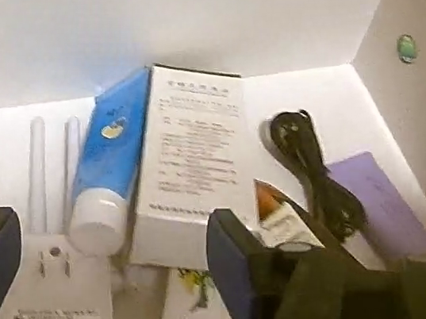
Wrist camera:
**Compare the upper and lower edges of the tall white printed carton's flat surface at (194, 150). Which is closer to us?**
Lower.

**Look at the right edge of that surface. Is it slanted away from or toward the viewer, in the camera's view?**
Away.

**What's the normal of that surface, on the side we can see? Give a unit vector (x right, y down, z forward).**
[0.19, -0.77, -0.61]

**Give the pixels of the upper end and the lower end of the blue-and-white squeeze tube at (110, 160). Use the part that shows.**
(129, 65) and (90, 256)

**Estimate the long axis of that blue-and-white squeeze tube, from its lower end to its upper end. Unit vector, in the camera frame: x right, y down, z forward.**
[-0.02, -0.61, 0.79]

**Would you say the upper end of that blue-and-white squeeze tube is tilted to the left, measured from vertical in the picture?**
No.

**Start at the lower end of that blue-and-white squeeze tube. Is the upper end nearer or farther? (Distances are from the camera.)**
Farther.

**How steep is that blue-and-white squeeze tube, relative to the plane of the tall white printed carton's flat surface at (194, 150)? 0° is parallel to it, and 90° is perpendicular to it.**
1°.

